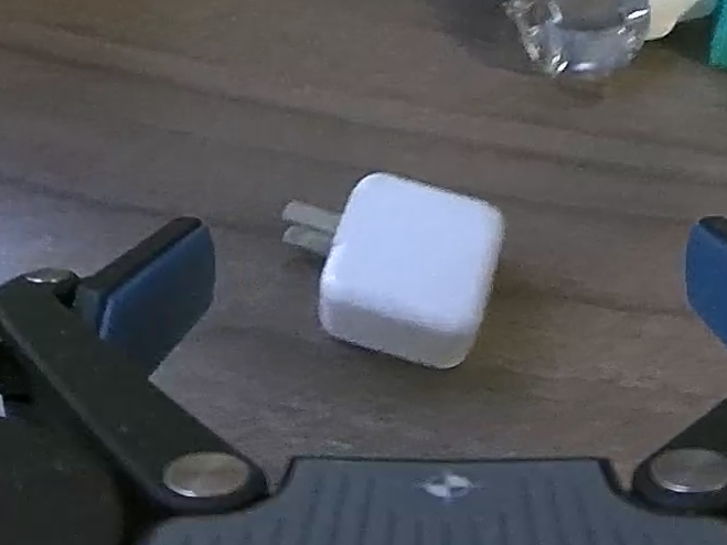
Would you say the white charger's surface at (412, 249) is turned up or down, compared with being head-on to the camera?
Up.
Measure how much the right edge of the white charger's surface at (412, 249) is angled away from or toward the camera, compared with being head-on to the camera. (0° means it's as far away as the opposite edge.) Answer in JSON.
{"direction": "away", "degrees": 5}
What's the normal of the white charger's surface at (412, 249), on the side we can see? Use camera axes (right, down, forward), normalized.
(0.03, -0.44, -0.90)
